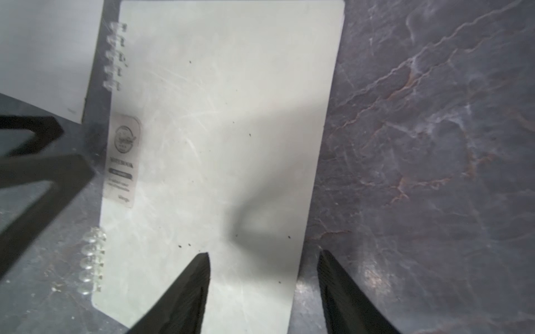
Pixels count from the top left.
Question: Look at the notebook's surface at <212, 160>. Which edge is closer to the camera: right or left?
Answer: Right

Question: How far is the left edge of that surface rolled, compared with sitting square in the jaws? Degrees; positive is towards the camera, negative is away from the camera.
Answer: -14

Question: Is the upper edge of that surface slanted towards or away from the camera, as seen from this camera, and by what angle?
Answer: 1° towards

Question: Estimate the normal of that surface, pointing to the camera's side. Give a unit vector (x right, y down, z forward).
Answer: [-0.23, 0.04, -0.97]

